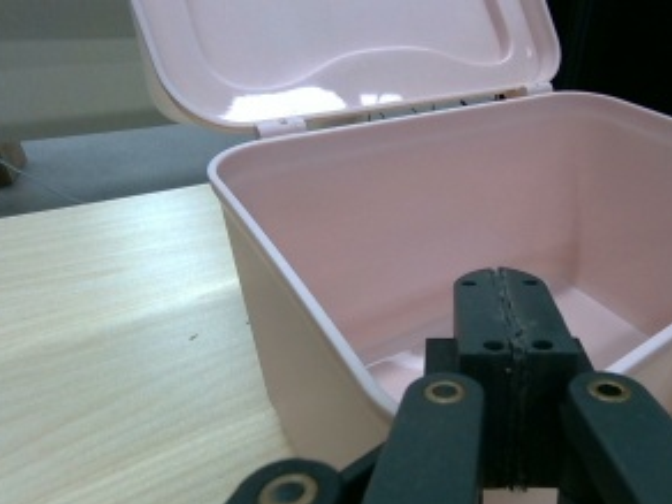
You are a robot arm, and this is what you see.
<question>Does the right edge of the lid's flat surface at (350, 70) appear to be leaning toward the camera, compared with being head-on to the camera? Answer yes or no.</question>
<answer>No.</answer>
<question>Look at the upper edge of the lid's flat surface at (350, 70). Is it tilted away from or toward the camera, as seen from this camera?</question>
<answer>Away from the camera.</answer>
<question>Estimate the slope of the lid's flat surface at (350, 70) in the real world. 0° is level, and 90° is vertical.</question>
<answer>38 degrees.</answer>
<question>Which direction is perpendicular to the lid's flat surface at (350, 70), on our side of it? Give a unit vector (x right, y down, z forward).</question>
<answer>x=0.16, y=-0.36, z=-0.92</answer>
